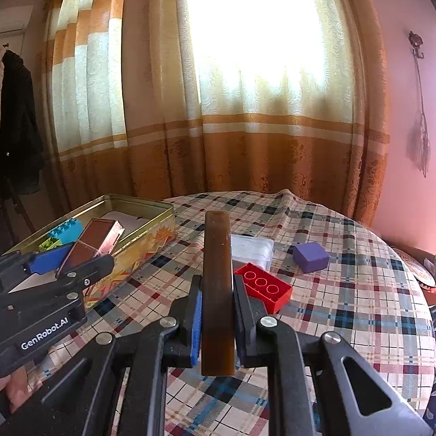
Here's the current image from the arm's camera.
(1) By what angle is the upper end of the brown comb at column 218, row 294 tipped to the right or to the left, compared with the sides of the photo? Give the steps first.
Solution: Ends: upper column 219, row 210; lower column 217, row 376
Result: 1 degree right
